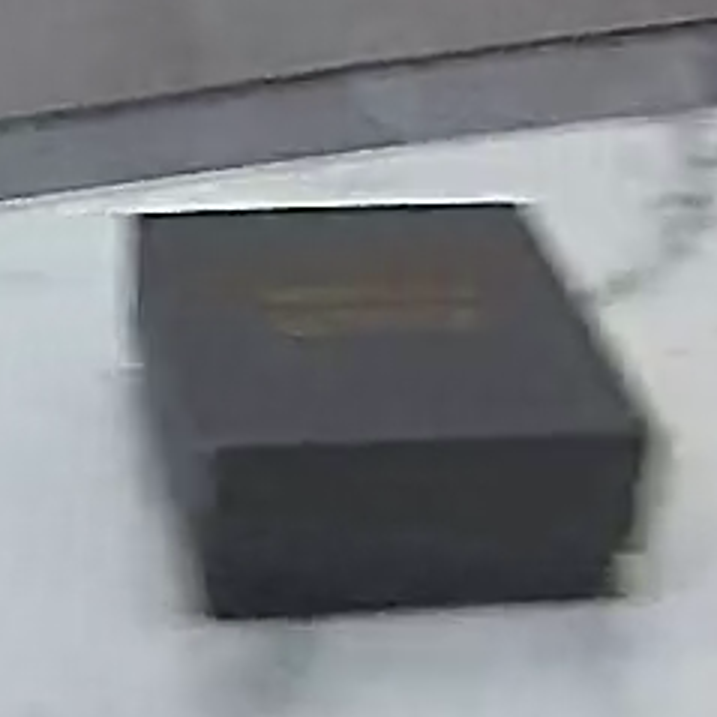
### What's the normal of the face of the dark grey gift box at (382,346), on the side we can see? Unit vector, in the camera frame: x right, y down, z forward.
x=0.10, y=-0.84, z=-0.54

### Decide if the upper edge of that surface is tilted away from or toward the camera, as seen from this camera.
away from the camera

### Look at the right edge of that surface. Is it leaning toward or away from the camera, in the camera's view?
away from the camera

